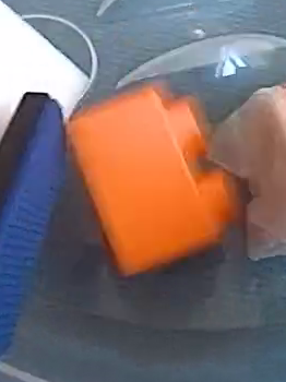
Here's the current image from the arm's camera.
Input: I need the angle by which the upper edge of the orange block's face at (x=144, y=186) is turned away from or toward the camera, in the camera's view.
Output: Toward the camera by 3°
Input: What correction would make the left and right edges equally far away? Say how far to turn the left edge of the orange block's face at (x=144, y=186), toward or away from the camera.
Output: Turn it toward the camera by 2°
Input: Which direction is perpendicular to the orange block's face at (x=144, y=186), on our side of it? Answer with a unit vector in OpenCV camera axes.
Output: [-0.04, 0.06, -1.00]
